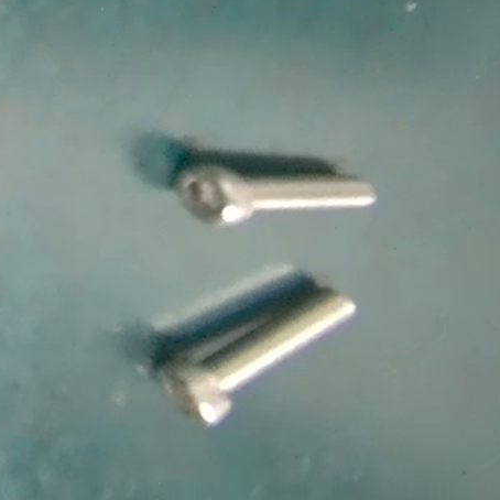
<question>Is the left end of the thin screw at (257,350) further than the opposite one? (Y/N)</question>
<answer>N</answer>
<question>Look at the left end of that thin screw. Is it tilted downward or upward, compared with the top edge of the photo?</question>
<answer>Down</answer>
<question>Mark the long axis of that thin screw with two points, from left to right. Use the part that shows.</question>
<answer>(175,402) and (344,295)</answer>
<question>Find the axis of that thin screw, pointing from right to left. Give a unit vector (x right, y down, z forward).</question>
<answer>x=-0.57, y=0.46, z=-0.67</answer>
